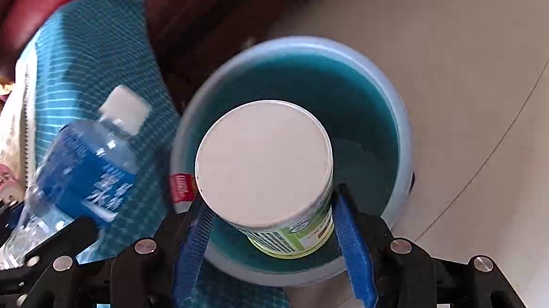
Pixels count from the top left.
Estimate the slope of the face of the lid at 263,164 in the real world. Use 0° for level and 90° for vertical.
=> 12 degrees.
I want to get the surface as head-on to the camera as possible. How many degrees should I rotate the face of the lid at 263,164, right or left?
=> Turn it 14 degrees right.
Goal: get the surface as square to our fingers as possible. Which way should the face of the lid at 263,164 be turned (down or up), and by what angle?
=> Turn it 43 degrees down.
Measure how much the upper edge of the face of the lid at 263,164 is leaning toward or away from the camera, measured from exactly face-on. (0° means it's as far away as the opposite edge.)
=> 19 degrees away from the camera.
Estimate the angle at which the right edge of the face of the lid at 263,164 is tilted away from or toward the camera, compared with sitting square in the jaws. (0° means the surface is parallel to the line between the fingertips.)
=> 11 degrees toward the camera.
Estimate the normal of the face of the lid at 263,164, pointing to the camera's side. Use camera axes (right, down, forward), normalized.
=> x=-0.19, y=-0.35, z=-0.92
